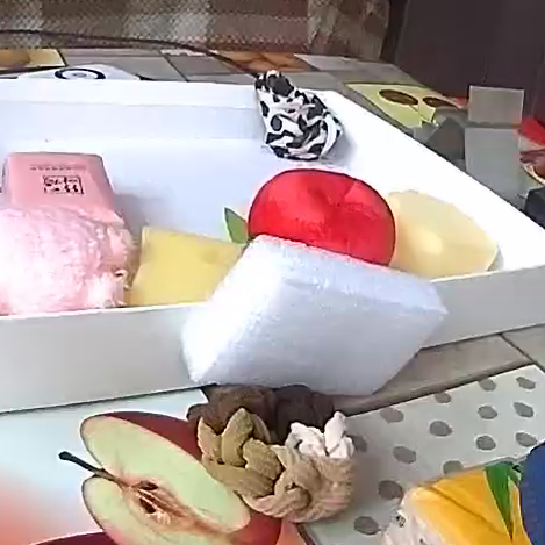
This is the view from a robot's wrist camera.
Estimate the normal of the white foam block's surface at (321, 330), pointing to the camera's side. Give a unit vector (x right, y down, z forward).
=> (0.35, 0.65, -0.67)
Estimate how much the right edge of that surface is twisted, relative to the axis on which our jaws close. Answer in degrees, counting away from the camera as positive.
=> 17
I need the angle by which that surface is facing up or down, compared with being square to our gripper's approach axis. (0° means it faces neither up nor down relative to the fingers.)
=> Down by 26 degrees.
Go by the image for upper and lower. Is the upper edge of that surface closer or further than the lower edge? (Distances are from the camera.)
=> Closer.
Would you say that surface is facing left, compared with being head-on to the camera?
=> No.
